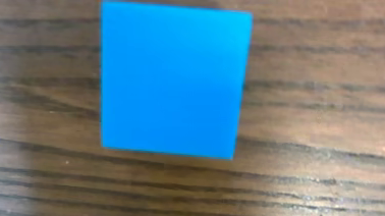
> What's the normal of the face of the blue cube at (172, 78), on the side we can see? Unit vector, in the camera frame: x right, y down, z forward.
[0.01, 0.08, -1.00]
